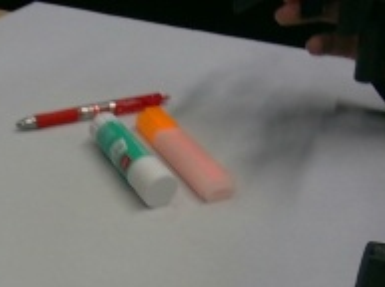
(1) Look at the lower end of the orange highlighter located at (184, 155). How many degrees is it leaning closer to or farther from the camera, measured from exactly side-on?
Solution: closer to the camera by 44°
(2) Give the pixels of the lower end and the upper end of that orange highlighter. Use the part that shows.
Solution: (226, 199) and (141, 111)
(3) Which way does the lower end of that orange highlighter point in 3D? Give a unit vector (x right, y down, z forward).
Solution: [0.52, 0.51, -0.69]
